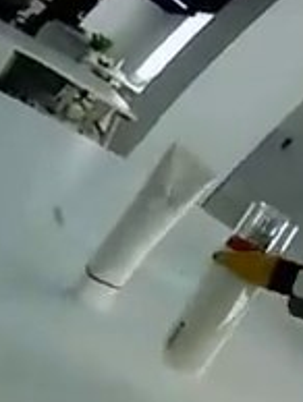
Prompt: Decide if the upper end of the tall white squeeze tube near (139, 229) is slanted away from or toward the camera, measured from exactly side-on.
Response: Toward

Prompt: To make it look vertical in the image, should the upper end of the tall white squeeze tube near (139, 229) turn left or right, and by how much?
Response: Turn it left by 38°

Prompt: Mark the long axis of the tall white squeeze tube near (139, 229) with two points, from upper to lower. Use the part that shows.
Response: (197, 157) and (84, 303)

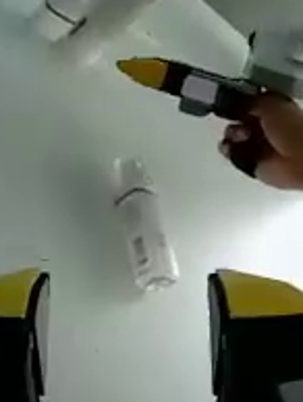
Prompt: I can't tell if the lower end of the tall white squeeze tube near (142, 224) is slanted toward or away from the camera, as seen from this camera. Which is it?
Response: Toward

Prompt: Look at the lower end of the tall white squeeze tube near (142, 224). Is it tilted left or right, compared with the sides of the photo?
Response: Right

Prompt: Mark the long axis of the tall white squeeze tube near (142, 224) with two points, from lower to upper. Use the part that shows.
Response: (158, 289) and (125, 158)

